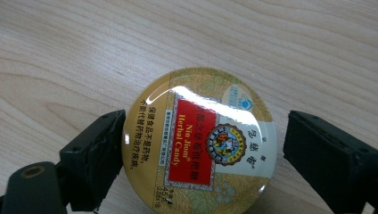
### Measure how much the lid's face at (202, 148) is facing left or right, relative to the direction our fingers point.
0 degrees

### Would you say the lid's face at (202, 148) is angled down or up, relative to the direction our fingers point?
up

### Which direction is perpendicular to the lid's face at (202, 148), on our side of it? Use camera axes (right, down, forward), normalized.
[0.00, -0.16, -0.99]

